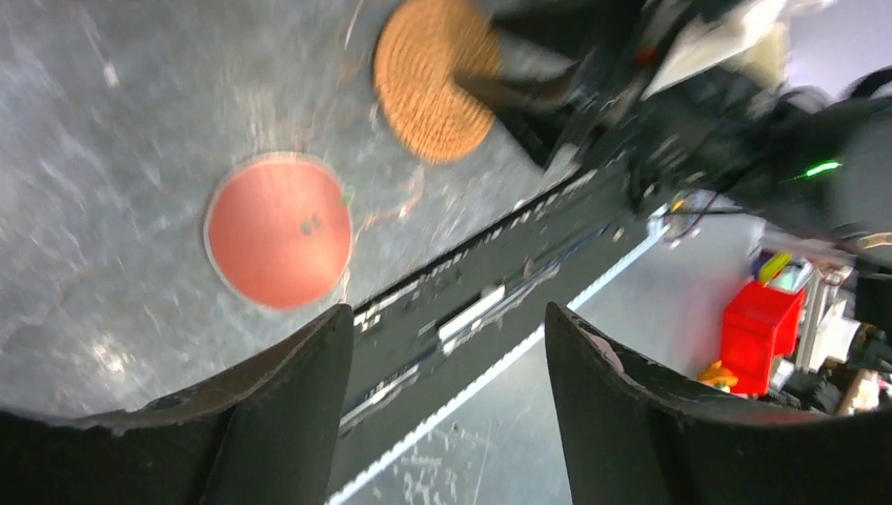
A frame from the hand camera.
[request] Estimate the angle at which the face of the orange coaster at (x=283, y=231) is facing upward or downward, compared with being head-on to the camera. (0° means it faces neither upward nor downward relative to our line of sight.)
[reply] Downward by 13 degrees.
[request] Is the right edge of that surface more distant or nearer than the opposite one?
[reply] More distant.
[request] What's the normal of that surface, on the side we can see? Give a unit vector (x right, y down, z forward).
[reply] x=0.60, y=0.26, z=-0.75
